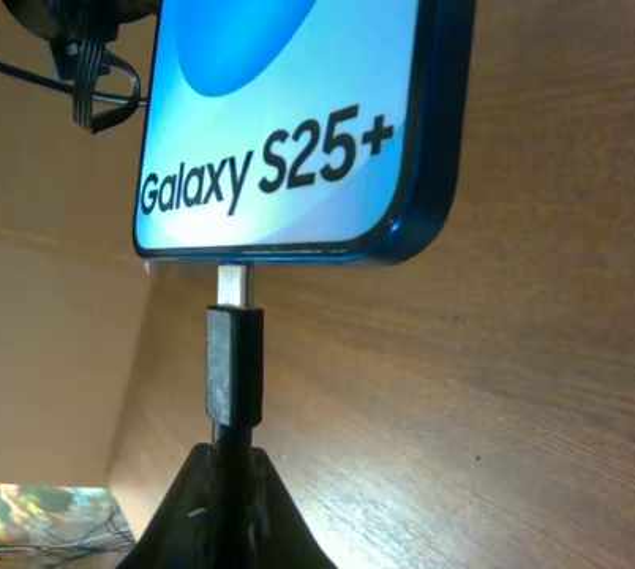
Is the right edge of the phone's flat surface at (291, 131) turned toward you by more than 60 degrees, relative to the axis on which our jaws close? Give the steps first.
Normal (right, down, forward): x=-0.67, y=-0.12, z=-0.73
Line between the fingertips: x=0.99, y=0.01, z=0.15
Result: no
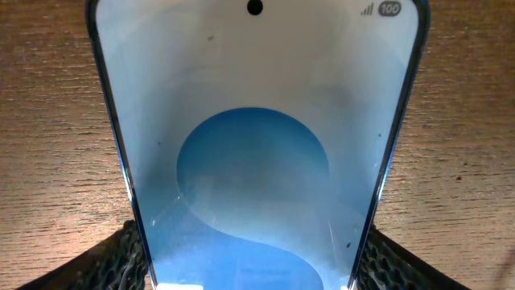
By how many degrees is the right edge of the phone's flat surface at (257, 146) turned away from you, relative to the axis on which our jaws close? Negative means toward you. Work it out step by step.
Normal (right, down, forward): x=-0.02, y=0.45, z=-0.90
Line between the fingertips: x=1.00, y=0.01, z=0.00
Result: -1
